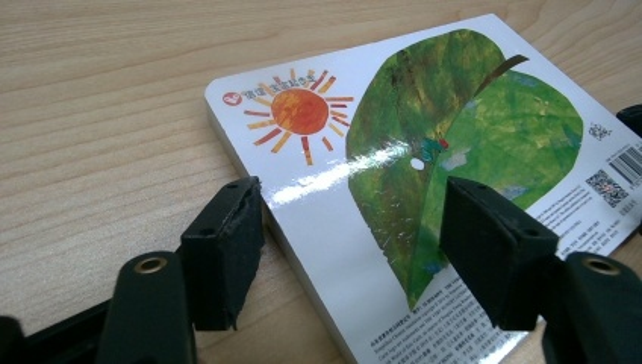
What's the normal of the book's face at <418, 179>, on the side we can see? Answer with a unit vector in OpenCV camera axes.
[0.18, -0.48, -0.86]
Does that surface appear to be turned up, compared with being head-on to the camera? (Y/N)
Y
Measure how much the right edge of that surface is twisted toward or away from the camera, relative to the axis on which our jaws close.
11° away.
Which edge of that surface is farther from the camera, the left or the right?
Right.
